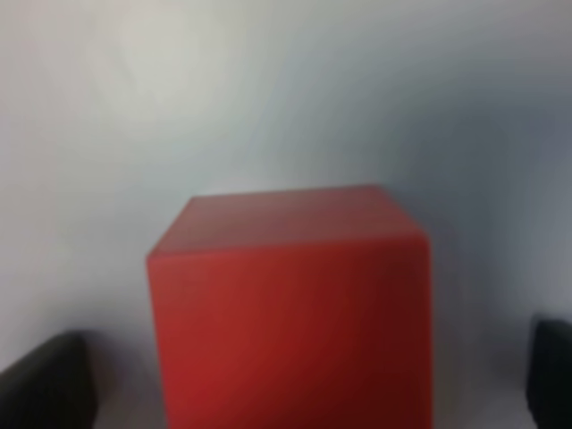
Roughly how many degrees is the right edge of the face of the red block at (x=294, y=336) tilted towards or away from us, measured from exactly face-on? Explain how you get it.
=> Normal (right, down, forward): [0.06, 0.24, -0.97]
Result: away by 5°
